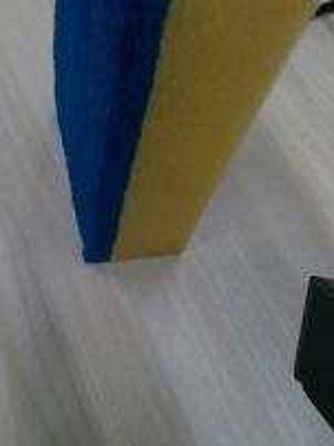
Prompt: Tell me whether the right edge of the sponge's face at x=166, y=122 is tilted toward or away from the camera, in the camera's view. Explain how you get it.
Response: Normal (right, down, forward): (0.20, 0.86, -0.46)
Result: away

